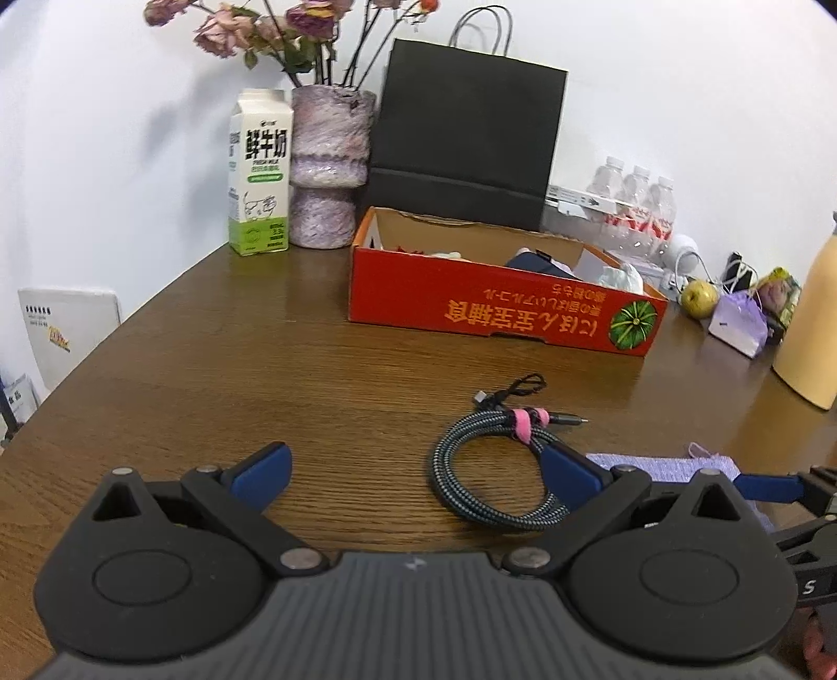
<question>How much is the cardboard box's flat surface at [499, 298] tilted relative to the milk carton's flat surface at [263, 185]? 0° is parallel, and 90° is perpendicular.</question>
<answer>38°</answer>
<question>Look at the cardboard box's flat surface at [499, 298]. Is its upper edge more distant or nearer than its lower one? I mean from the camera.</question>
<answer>nearer</answer>
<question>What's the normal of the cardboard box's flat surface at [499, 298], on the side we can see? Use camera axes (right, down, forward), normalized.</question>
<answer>[0.03, 0.51, -0.86]</answer>
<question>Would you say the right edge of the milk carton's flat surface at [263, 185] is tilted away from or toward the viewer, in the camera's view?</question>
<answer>away from the viewer</answer>
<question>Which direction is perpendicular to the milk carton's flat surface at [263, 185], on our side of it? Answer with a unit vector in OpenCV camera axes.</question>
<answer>[0.64, 0.42, -0.65]</answer>
